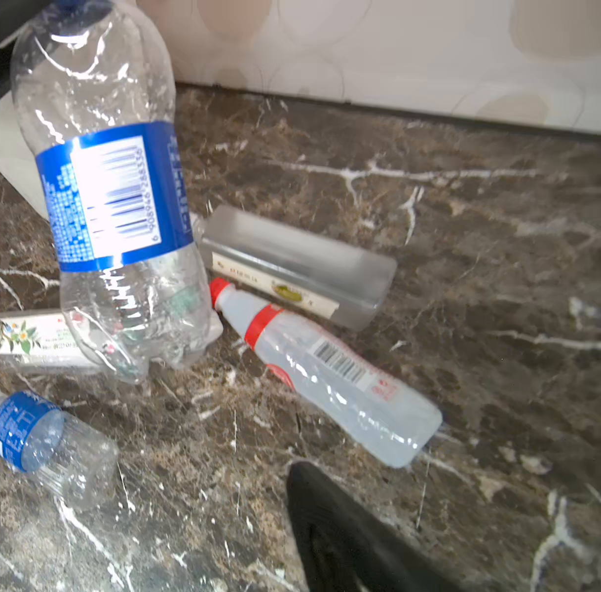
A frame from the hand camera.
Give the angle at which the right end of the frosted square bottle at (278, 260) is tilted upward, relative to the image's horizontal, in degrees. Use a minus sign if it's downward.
-23
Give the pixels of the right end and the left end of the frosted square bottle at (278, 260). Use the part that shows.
(381, 304) and (193, 224)
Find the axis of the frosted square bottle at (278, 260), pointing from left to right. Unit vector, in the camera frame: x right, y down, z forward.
(0.90, 0.44, -0.05)
